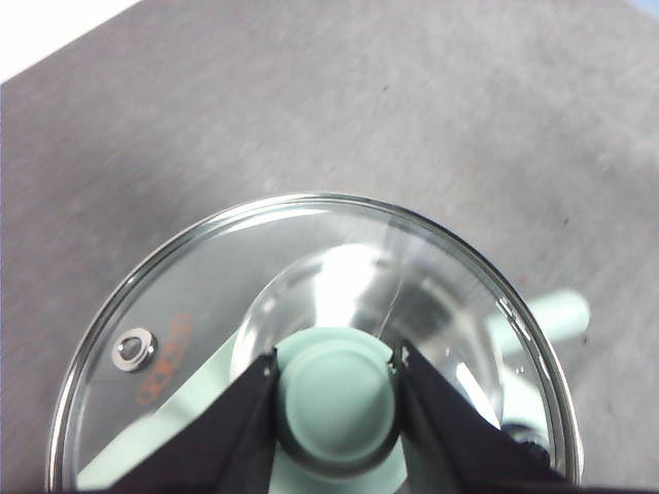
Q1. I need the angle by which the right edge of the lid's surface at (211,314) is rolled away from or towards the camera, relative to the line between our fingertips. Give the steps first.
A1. Normal (right, down, forward): (0.23, -0.33, -0.92)
Line between the fingertips: (1.00, -0.01, -0.02)
Result: away from the camera by 14 degrees

